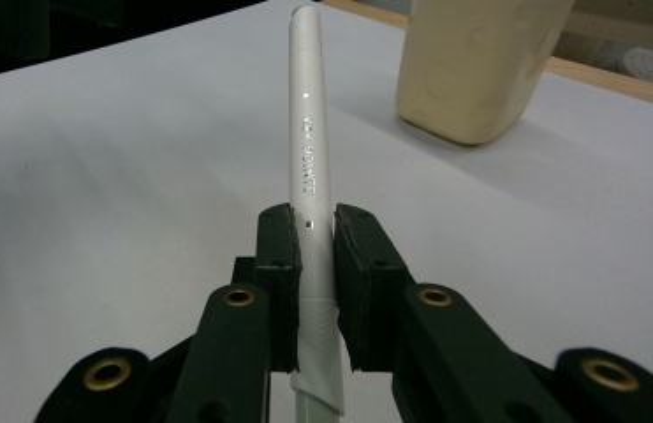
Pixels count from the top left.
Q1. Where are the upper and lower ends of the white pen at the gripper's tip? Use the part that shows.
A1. (302,4) and (324,422)

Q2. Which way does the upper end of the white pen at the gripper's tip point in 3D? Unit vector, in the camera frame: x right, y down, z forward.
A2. [-0.06, -0.91, 0.41]

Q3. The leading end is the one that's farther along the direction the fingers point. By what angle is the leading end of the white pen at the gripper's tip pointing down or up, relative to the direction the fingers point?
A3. 48 degrees up

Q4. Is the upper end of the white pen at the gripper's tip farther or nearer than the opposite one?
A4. farther

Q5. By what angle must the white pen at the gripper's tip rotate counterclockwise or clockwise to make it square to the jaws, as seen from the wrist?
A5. turn it 1 degree clockwise

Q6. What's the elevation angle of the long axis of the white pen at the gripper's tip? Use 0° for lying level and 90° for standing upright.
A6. 22 degrees

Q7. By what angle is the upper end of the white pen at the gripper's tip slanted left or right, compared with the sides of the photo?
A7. 3 degrees left

